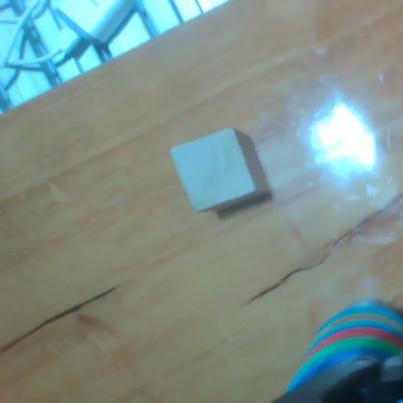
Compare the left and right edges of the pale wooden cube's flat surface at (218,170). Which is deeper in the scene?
The left edge.
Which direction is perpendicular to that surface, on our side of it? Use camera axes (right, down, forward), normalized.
(-0.31, 0.02, -0.95)
